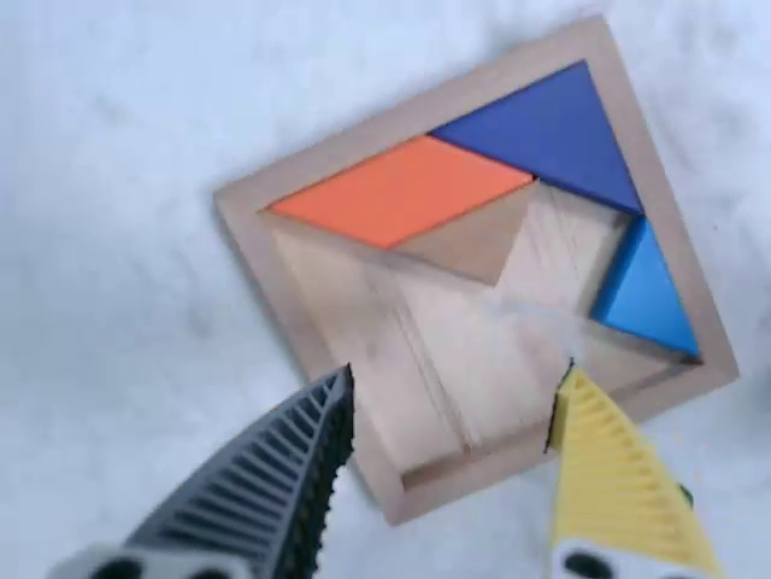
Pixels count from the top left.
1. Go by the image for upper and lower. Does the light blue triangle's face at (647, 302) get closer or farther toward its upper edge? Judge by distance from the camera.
closer
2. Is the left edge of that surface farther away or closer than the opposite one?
closer
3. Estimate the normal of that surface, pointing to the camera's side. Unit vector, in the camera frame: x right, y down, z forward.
x=0.11, y=0.17, z=-0.98
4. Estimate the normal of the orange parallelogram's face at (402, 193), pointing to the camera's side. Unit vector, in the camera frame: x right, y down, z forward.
x=0.01, y=0.17, z=-0.99
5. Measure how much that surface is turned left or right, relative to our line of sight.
2° right
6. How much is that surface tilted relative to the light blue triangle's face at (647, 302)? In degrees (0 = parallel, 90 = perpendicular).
6°
